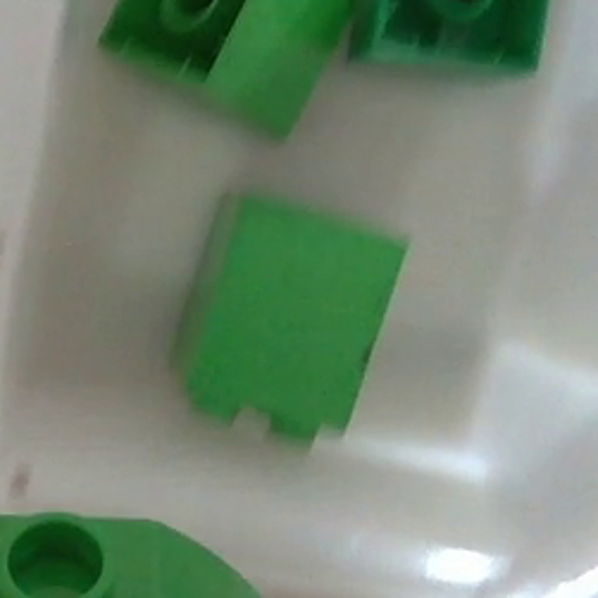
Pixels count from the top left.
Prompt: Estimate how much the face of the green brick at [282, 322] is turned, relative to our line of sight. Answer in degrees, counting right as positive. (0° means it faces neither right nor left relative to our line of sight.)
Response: 9

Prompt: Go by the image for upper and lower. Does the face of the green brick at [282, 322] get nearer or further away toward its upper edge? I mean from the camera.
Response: Nearer

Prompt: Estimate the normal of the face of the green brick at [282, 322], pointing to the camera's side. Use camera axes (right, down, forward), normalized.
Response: (0.17, 0.12, -0.98)

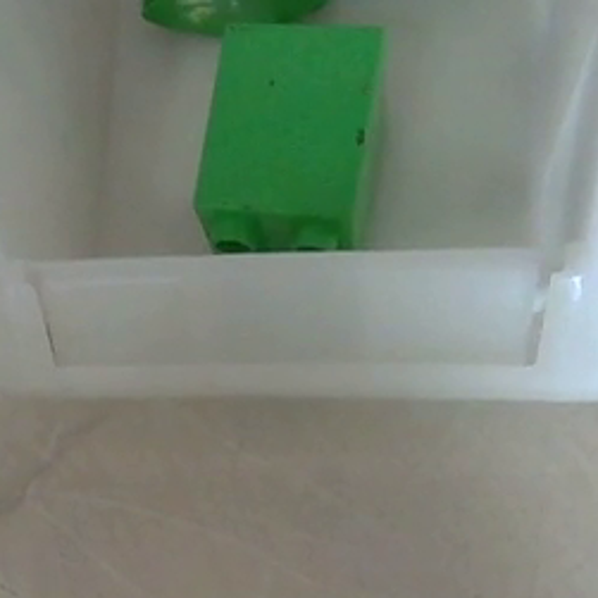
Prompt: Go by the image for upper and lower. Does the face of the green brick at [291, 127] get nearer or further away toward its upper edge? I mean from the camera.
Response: Further away

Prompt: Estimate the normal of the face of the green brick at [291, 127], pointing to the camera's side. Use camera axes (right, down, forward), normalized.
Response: (-0.12, -0.33, -0.94)

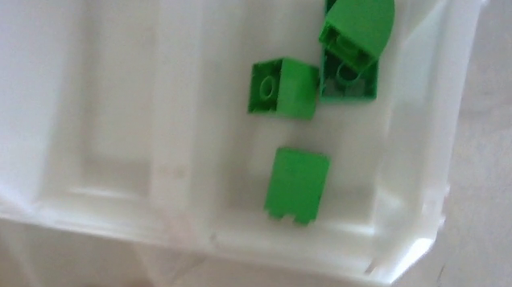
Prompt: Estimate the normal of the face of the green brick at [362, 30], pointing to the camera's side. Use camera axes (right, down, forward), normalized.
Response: (-0.10, 0.03, -0.99)

